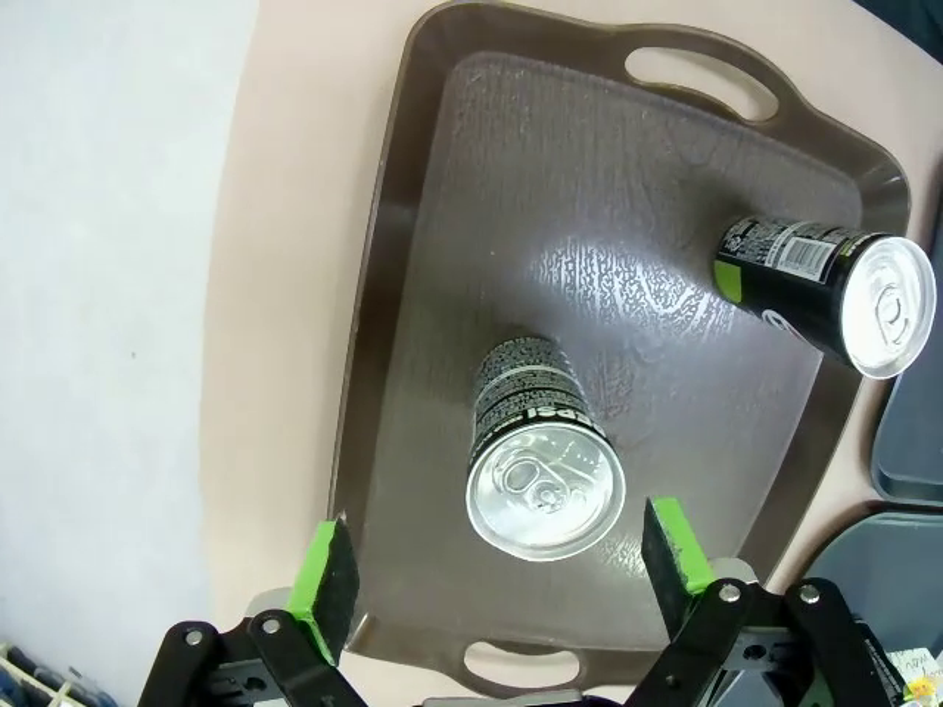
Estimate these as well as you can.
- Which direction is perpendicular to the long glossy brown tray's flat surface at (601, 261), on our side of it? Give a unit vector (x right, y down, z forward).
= x=-0.02, y=0.30, z=-0.95
